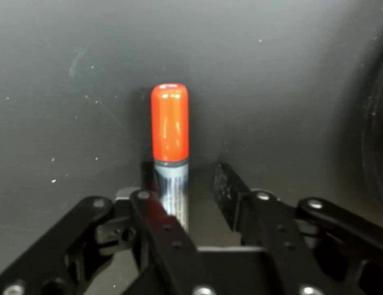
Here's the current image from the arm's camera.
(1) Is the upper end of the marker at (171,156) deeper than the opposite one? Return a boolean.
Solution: false
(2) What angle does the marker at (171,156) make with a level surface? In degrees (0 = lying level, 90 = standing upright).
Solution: 0 deg
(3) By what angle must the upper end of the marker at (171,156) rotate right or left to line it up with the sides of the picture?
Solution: turn it 2 deg right
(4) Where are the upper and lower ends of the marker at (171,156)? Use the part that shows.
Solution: (168,83) and (174,230)
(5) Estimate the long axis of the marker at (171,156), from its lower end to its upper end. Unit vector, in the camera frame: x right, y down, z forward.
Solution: (-0.01, -0.93, -0.36)
